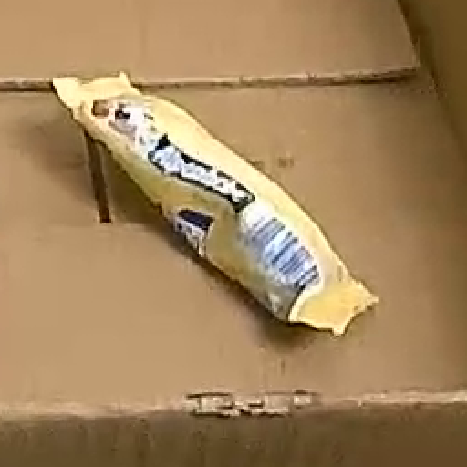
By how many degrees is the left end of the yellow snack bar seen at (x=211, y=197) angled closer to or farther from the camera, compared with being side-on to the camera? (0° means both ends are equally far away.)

farther by 18°

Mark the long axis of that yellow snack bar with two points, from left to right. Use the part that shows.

(x=68, y=67) and (x=350, y=330)

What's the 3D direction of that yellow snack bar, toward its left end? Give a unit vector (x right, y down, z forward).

x=-0.70, y=-0.65, z=0.28

